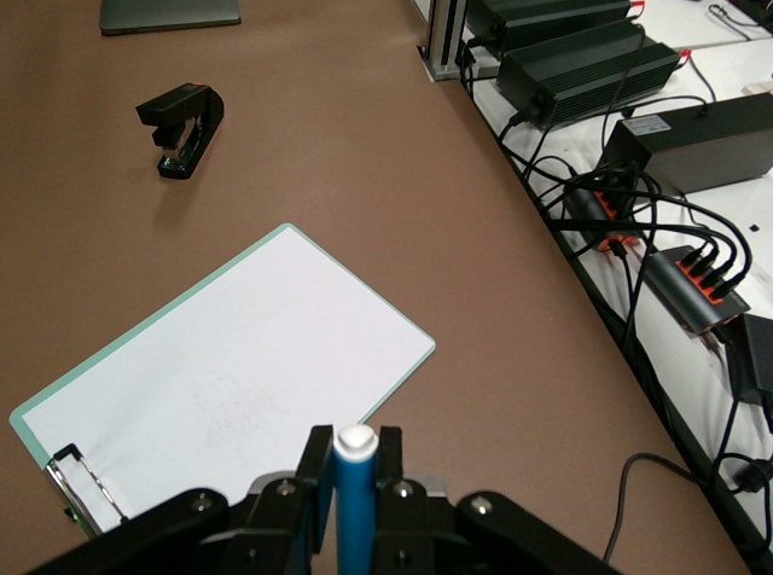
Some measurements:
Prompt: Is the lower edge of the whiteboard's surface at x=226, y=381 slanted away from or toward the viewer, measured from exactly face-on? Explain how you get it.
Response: Normal (right, down, forward): x=0.05, y=-0.56, z=-0.83
Result: toward

